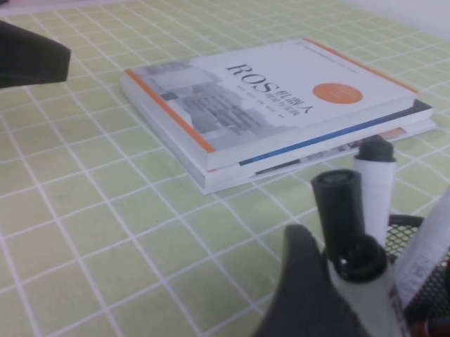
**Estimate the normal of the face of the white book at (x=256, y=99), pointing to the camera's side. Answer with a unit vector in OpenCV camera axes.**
[0.06, -0.80, -0.59]

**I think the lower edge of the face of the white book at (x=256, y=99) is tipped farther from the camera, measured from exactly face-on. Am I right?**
no

